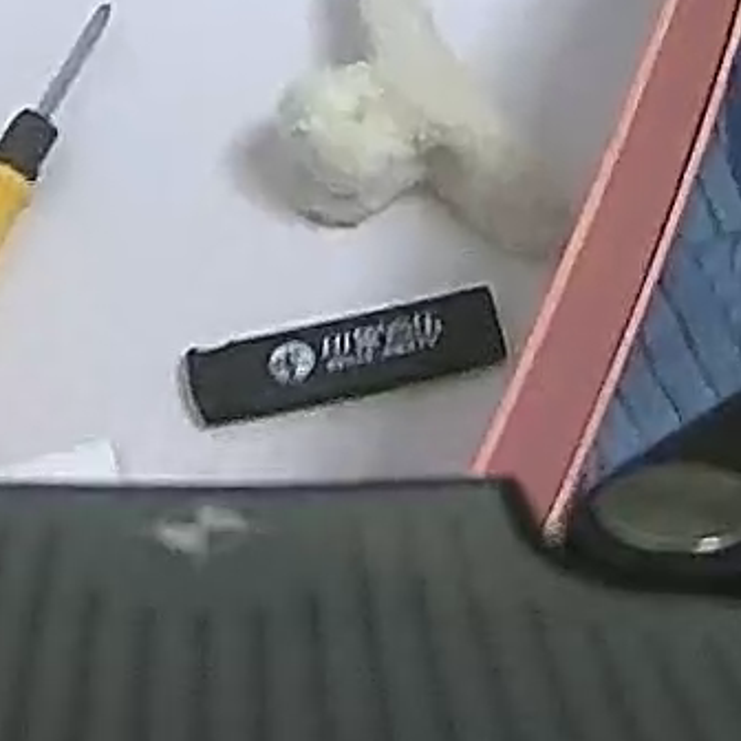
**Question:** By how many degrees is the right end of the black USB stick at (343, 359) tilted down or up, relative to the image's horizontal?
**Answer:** 12 degrees up

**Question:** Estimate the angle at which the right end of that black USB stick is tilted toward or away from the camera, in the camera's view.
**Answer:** 1 degree toward

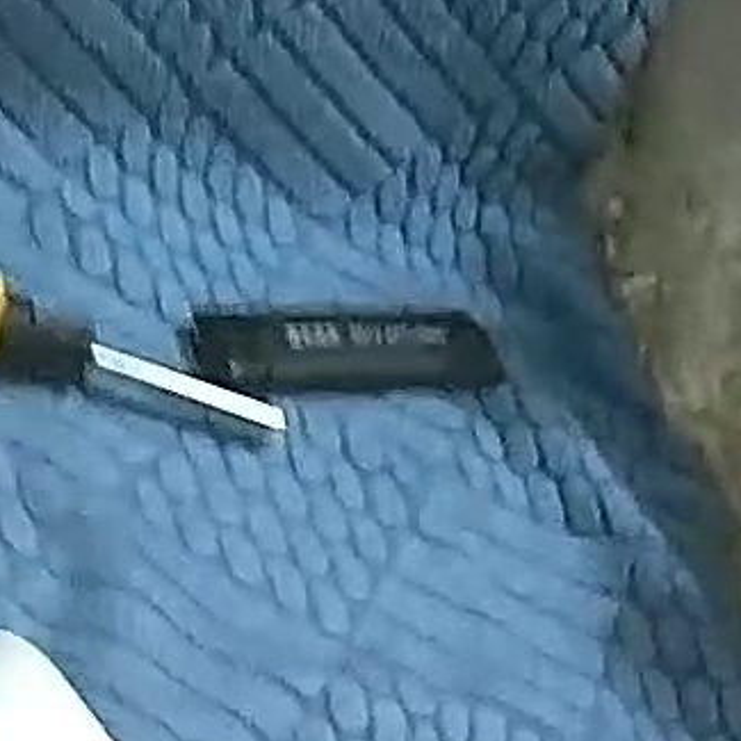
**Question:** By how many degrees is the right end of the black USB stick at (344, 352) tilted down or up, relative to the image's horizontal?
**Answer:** 1 degree down

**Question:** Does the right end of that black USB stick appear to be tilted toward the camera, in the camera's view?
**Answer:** No

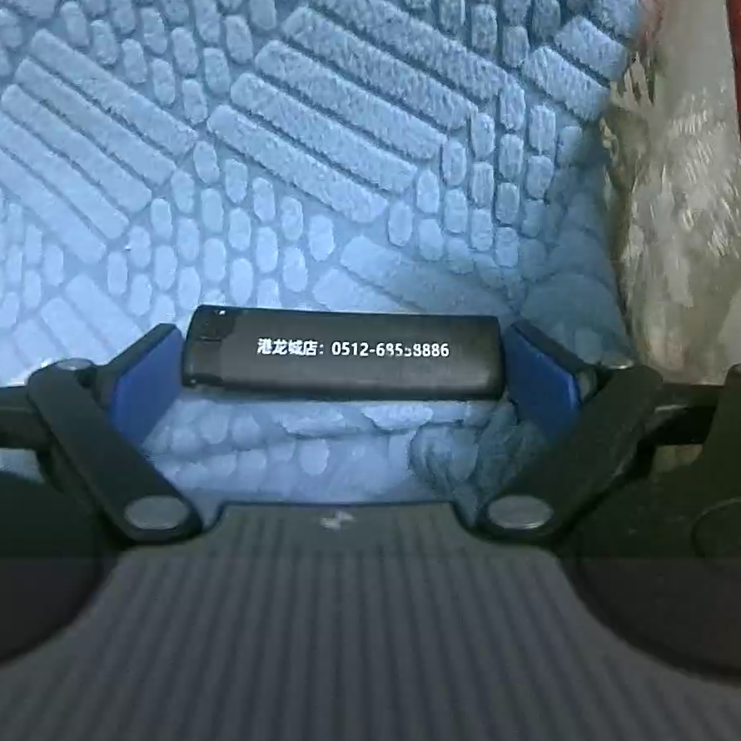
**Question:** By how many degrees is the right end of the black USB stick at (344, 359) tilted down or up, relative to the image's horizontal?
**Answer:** 3 degrees down

